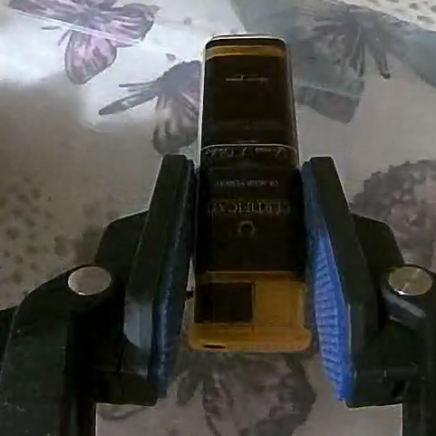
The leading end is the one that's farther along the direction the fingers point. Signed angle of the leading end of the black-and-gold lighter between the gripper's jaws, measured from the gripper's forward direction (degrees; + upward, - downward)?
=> 33
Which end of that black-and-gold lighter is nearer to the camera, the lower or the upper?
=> Lower
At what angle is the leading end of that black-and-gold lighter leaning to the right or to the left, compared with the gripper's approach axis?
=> 0 deg
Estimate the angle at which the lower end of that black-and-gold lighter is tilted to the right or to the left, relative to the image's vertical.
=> Right by 1 deg
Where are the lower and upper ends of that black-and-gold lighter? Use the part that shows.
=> 250,352 and 246,36
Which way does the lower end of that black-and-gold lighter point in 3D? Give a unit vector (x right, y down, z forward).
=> x=-0.02, y=0.92, z=-0.40
